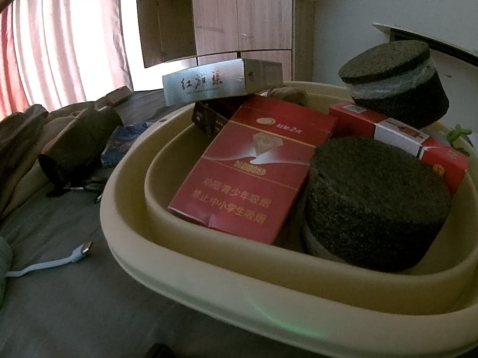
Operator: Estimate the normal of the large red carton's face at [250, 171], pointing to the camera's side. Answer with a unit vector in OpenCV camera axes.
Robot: [-0.12, -0.55, -0.82]
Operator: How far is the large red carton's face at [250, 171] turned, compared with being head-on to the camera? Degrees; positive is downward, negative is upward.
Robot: -35
